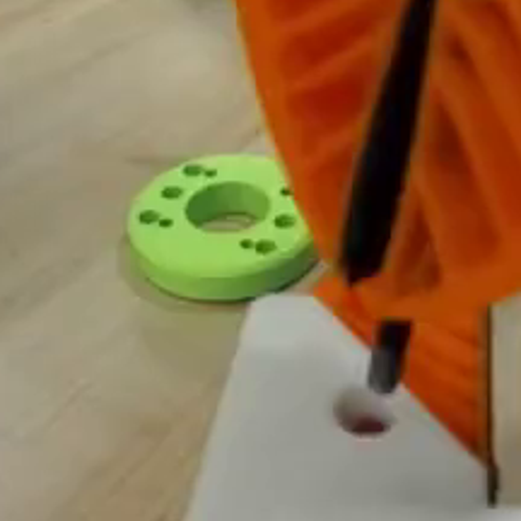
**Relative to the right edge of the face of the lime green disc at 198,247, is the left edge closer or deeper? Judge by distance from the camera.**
Deeper.

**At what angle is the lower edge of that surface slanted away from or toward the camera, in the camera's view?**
49° toward the camera.

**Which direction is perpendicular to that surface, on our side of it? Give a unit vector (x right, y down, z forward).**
x=-0.08, y=-0.73, z=-0.67

